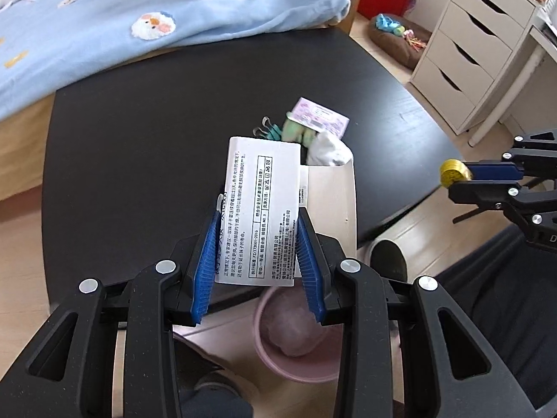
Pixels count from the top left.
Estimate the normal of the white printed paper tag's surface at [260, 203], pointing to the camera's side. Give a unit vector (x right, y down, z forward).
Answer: (0.30, -0.18, -0.94)
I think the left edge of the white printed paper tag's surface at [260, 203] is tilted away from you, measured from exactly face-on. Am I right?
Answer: nope
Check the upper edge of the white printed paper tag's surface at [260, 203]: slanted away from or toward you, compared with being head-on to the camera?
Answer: away
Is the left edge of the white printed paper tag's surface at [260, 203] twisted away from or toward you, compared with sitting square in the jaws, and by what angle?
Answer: toward by 12°
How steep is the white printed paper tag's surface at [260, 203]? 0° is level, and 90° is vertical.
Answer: 16°
